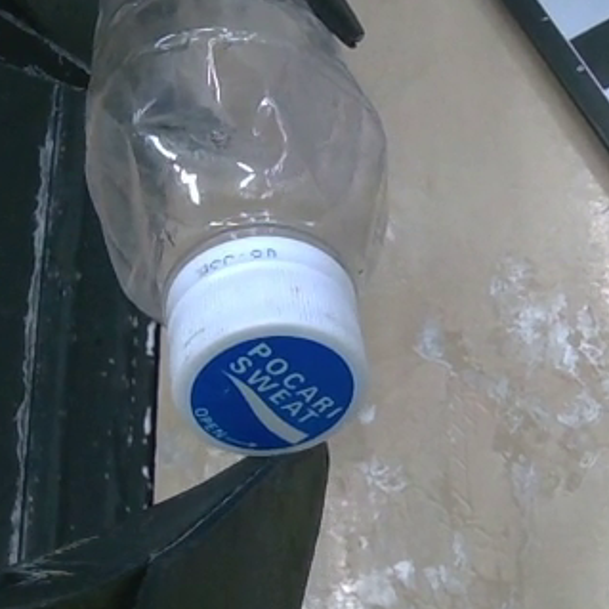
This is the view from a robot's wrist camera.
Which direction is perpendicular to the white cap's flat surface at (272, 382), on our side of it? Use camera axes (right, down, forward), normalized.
x=0.11, y=0.60, z=-0.79
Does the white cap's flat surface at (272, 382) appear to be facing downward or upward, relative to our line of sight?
Down
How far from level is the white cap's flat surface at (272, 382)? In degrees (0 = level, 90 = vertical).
58°
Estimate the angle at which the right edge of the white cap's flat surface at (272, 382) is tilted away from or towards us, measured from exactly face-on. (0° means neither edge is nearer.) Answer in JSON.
{"direction": "away", "degrees": 7}
